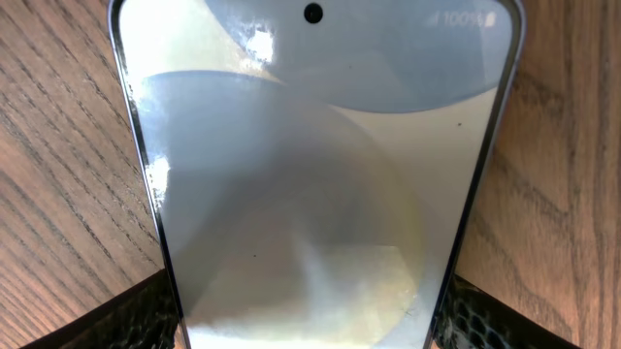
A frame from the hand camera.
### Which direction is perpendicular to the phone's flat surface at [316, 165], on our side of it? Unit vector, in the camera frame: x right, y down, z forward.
(-0.02, 0.41, -0.91)

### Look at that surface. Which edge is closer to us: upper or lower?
upper

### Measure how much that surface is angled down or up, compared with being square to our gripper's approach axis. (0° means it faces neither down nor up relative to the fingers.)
up by 2 deg

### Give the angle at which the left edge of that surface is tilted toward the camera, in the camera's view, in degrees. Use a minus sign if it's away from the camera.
0

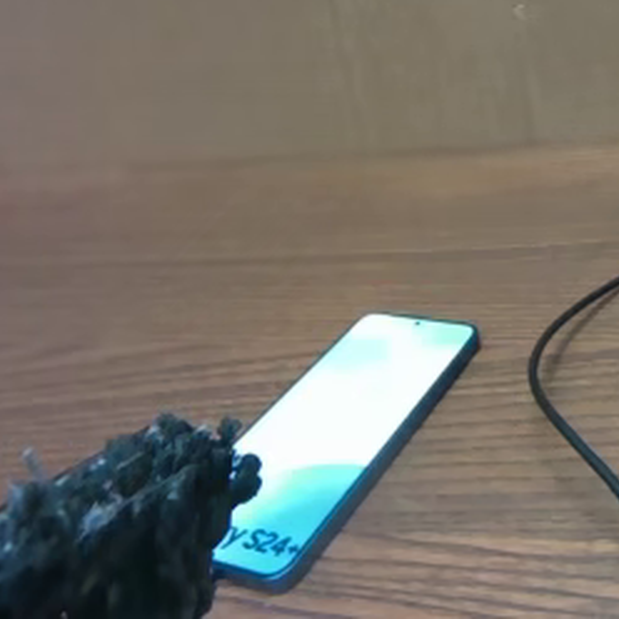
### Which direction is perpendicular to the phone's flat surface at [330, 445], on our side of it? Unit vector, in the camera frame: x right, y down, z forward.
(-0.30, -0.82, -0.49)

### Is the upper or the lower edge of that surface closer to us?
lower

